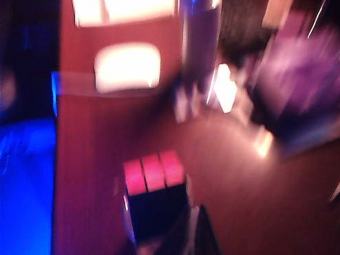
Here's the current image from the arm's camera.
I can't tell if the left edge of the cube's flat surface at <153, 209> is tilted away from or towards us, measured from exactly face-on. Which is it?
towards
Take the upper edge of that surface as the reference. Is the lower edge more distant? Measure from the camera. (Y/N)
Y
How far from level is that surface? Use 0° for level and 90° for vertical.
50°
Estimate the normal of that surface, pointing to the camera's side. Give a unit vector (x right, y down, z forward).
[0.19, 0.26, -0.95]
